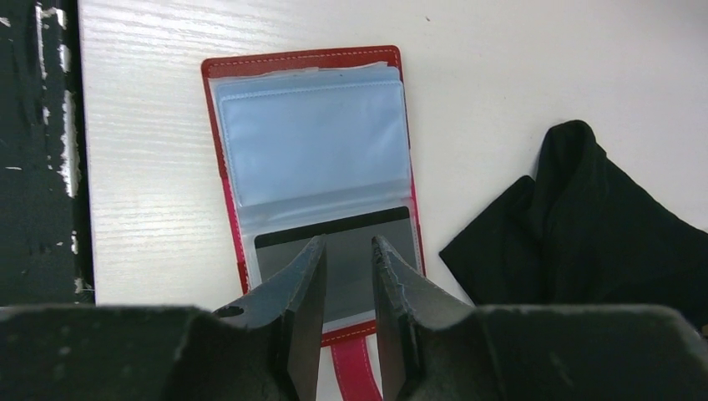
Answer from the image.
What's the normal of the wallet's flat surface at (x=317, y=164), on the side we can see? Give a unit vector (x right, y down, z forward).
(0.27, 0.09, -0.96)
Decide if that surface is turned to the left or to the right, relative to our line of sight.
To the right.
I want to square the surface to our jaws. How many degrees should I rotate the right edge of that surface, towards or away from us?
Turn it 15 degrees towards us.
